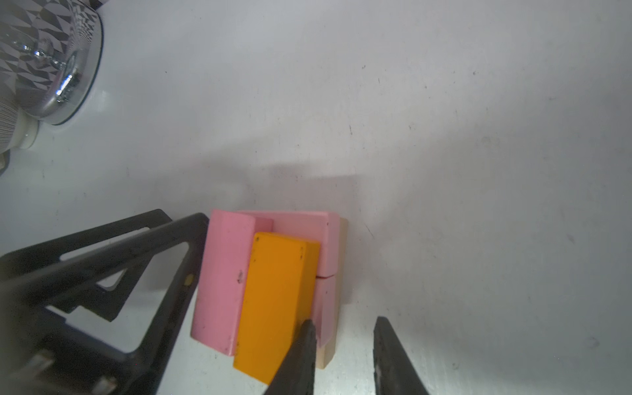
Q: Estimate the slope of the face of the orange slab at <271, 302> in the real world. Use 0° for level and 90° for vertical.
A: 2 degrees.
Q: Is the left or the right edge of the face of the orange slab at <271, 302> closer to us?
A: The right edge.
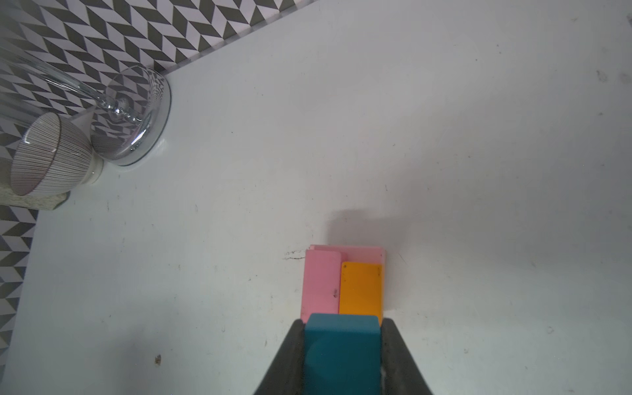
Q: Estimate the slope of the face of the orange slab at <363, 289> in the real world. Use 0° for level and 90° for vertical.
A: 3 degrees.
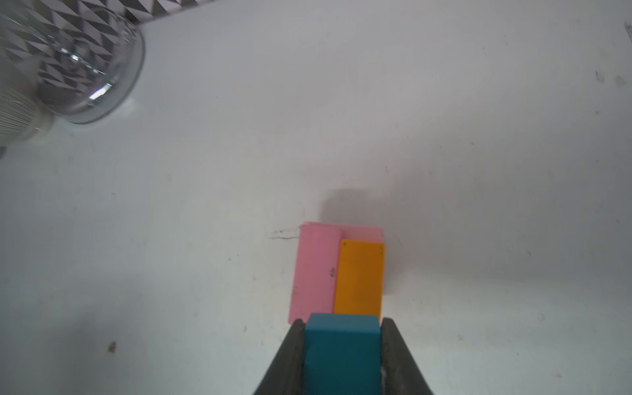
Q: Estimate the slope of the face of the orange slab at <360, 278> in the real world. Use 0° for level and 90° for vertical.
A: 4 degrees.
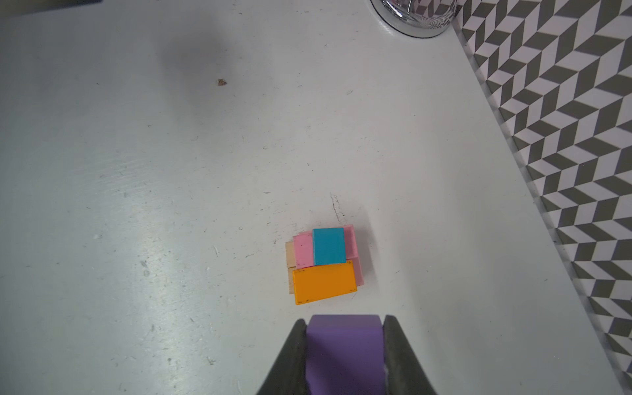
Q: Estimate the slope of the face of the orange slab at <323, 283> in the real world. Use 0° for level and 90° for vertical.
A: 2 degrees.
